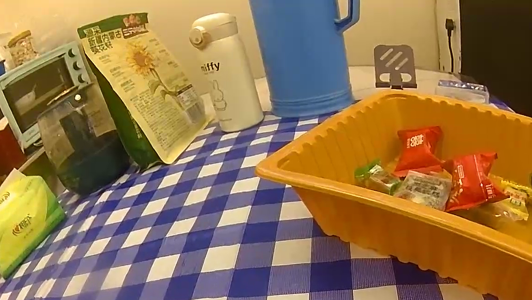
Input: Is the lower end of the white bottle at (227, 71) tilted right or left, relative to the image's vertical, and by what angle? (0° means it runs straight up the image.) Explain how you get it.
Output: Ends: lower (245, 128); upper (210, 14)
Result: right by 17 degrees
